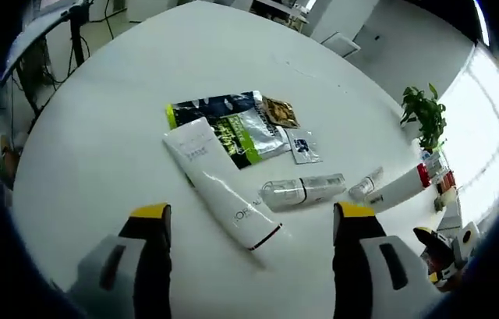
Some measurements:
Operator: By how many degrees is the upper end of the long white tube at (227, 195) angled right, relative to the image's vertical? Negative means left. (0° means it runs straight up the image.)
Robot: -36
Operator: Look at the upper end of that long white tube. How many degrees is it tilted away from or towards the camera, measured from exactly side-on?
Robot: 15 degrees away
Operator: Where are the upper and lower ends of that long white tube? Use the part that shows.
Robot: (183, 123) and (280, 260)
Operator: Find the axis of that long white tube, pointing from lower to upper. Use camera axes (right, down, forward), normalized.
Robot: (-0.59, -0.75, 0.30)
